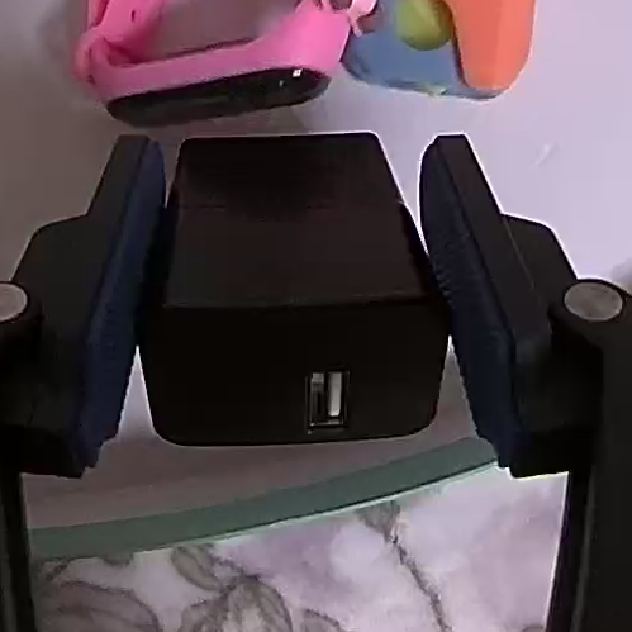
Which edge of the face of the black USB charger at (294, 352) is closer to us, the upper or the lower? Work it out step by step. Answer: Normal (right, down, forward): [0.07, 0.59, -0.80]
Result: The upper edge.
